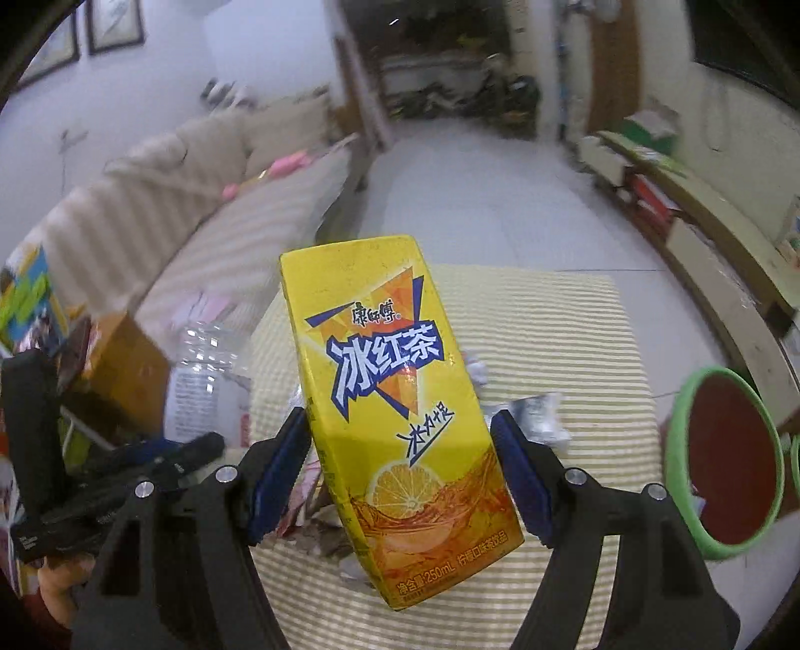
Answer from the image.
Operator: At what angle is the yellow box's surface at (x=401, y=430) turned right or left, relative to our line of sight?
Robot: Right by 15°
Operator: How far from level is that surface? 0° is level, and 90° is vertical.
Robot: 29°
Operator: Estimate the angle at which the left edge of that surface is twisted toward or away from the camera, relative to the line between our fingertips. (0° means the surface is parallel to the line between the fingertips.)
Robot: Toward by 15°
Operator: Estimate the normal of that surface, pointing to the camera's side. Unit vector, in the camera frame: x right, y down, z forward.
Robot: [0.26, -0.39, -0.88]
